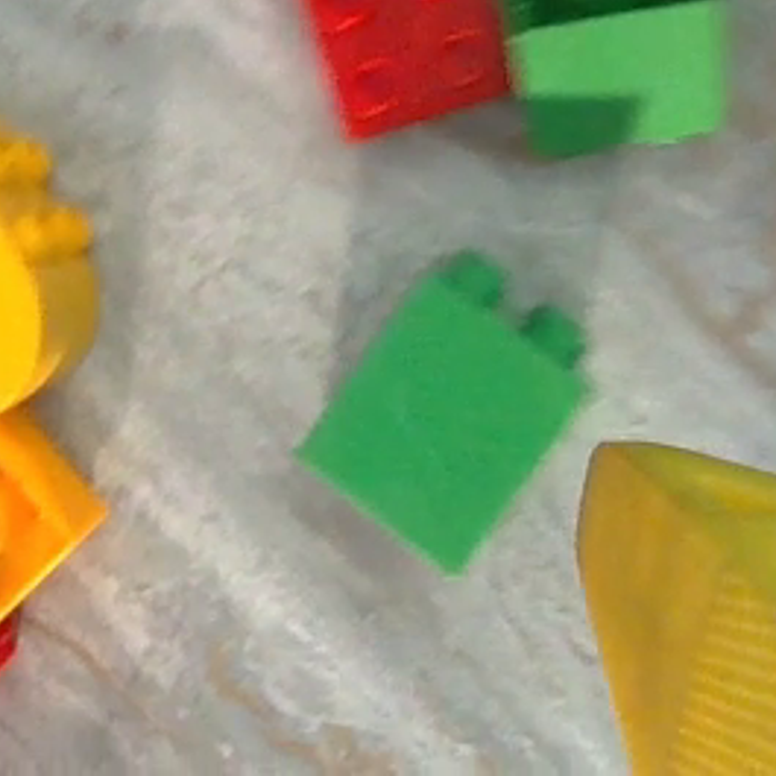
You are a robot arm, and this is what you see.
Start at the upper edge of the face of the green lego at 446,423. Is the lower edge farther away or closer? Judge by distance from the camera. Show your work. Normal (right, down, forward): x=-0.10, y=0.18, z=-0.98
Result: farther away
